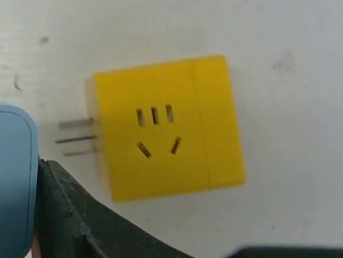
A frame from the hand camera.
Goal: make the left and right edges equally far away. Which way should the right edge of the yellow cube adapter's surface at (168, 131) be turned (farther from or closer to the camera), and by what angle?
Turn it closer to the camera by 14 degrees

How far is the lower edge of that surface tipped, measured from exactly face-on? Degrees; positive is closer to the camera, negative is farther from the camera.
-3

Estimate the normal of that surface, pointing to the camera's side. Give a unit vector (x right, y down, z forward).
x=0.26, y=0.04, z=-0.97

